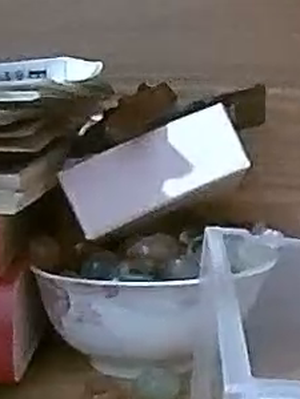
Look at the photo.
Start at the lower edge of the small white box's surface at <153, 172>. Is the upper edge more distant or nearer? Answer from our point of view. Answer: More distant.
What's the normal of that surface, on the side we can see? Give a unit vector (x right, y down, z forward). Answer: x=0.00, y=-0.14, z=-0.99
